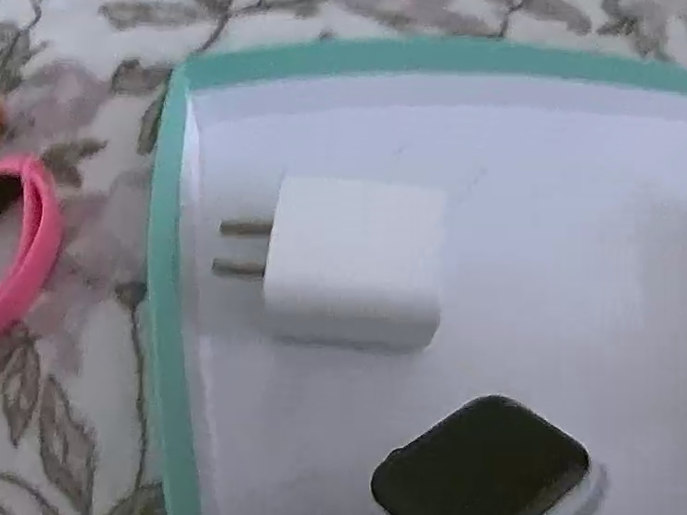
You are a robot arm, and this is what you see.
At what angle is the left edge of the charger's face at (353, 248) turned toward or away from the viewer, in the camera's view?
5 deg toward.
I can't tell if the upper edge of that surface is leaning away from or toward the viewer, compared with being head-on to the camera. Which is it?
Away.
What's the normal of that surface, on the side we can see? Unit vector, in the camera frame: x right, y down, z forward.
[0.06, -0.48, -0.88]
